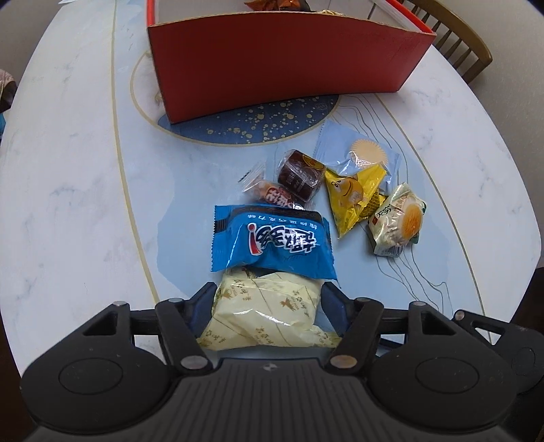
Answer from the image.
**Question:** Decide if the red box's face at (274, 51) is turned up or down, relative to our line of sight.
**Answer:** down

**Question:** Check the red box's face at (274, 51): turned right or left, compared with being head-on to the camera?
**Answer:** right

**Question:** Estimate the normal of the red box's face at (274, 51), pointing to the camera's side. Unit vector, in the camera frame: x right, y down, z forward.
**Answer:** (0.32, 0.93, -0.18)

